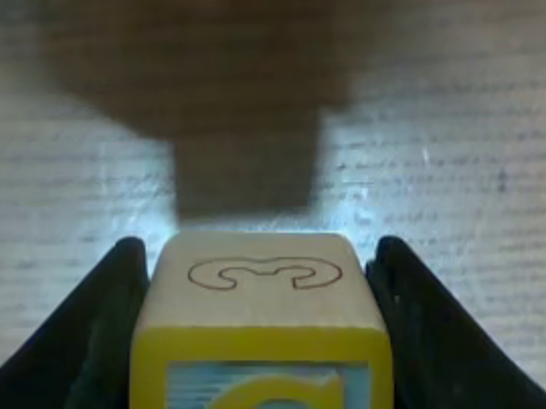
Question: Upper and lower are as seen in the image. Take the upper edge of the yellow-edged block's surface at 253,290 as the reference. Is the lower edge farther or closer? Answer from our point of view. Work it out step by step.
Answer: Normal (right, down, forward): x=0.01, y=-0.93, z=-0.37
Result: closer

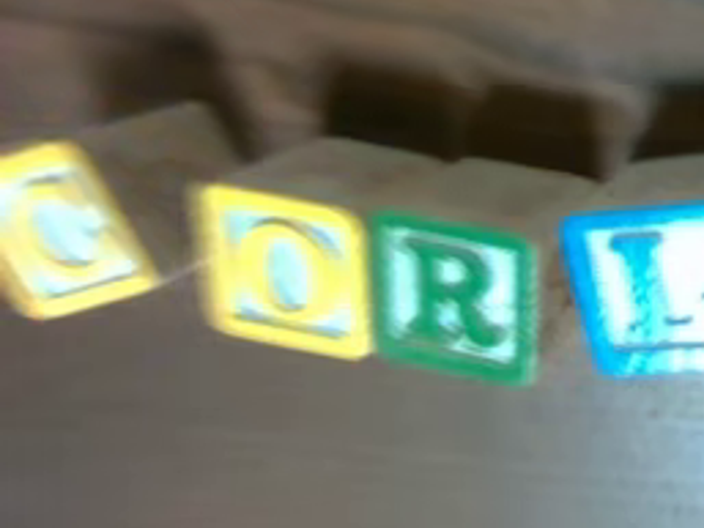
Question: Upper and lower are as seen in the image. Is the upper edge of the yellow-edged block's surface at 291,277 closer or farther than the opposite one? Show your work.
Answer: Normal (right, down, forward): x=-0.58, y=0.38, z=-0.72
Result: closer

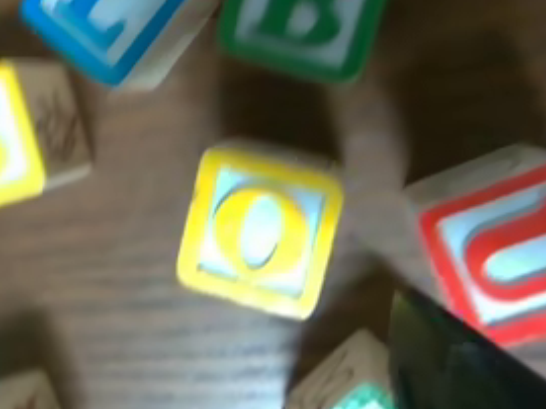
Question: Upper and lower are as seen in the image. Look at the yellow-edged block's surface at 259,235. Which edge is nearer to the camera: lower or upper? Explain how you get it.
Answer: Normal (right, down, forward): x=-0.11, y=0.23, z=-0.97
Result: upper

